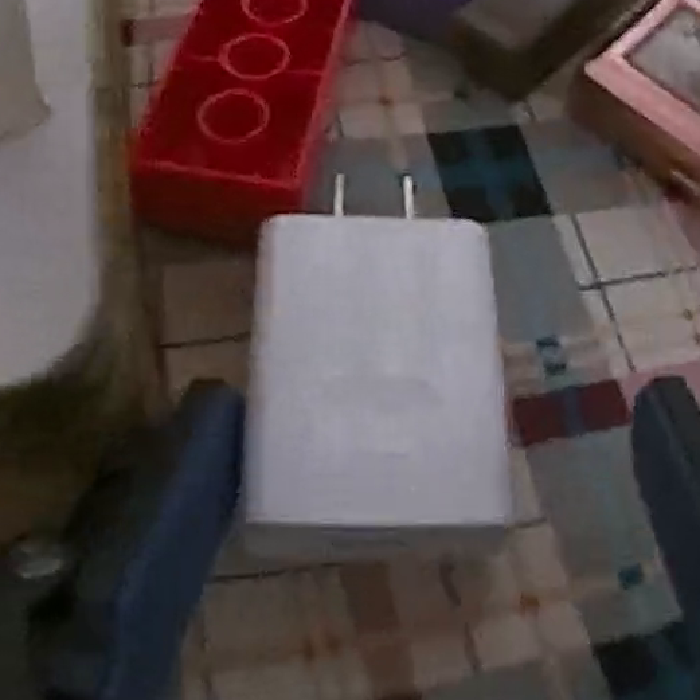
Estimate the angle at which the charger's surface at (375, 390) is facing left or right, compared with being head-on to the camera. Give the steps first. Normal (right, down, forward): [-0.13, -0.49, -0.86]
Result: left by 7°
